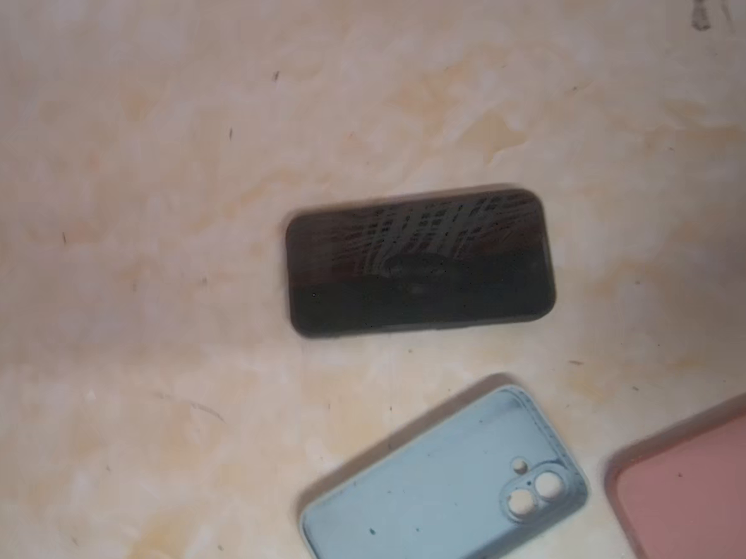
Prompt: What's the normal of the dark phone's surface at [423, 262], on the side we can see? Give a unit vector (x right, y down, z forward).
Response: (0.15, -0.29, -0.95)

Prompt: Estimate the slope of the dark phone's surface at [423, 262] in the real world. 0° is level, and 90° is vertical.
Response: 2 degrees

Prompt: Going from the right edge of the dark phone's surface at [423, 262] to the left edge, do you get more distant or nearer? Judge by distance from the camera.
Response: nearer

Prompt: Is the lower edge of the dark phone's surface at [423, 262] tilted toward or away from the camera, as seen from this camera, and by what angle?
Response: toward by 19 degrees

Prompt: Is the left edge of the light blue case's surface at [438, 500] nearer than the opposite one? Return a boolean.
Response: true

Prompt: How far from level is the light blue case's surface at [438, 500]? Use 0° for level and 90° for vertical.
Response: 0 degrees

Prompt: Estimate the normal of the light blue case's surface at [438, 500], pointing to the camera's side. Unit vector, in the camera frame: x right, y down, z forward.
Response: (0.17, -0.32, -0.93)

